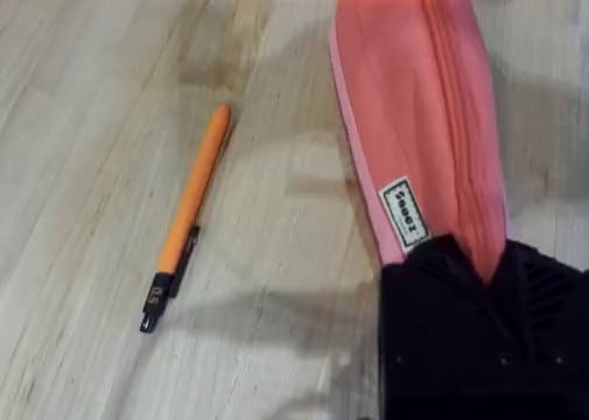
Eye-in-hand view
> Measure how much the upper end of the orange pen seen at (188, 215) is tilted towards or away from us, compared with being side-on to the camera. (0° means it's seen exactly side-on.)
14° away.
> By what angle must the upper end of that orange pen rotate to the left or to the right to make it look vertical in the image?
Turn it 18° left.
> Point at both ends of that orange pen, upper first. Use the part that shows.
(225, 104) and (149, 332)
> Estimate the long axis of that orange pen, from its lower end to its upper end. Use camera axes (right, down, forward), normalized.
x=0.23, y=-0.93, z=0.30
